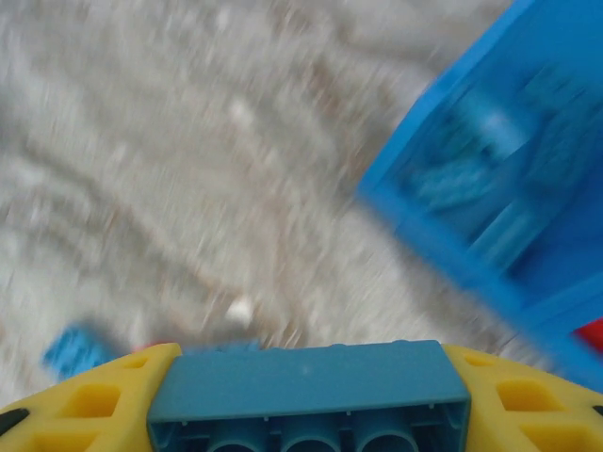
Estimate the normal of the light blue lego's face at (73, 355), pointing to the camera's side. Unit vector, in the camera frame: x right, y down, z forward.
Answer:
x=-0.03, y=-0.28, z=-0.96
